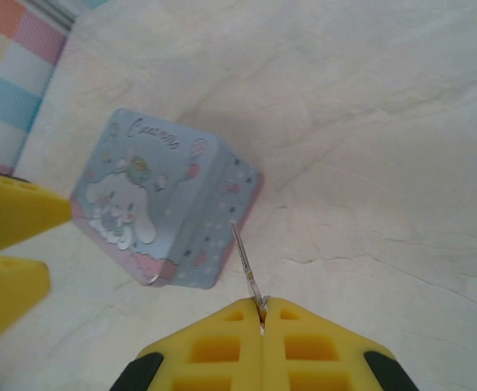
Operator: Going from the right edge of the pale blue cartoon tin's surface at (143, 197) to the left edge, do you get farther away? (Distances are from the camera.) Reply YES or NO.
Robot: YES
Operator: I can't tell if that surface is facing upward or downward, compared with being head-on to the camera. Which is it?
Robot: Up
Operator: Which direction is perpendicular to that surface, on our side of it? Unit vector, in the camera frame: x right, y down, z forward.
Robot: (-0.55, -0.30, -0.78)
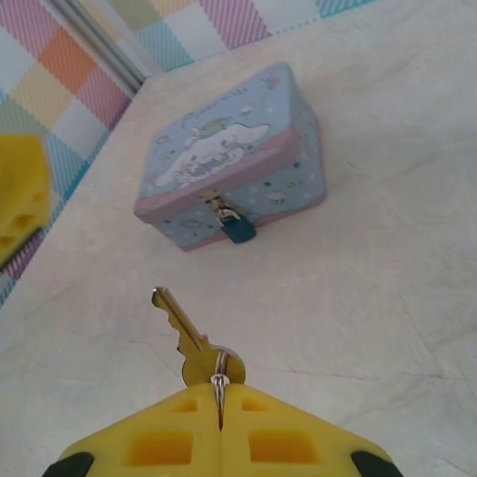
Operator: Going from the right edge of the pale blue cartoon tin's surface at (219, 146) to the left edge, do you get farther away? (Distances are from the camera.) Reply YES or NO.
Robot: YES
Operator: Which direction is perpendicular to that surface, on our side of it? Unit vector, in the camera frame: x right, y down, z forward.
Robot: (-0.53, -0.51, -0.67)
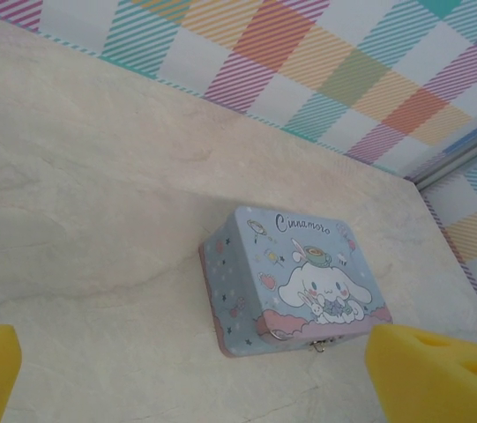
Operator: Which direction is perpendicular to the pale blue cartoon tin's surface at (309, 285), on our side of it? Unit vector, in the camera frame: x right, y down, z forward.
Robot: (0.56, -0.52, -0.65)
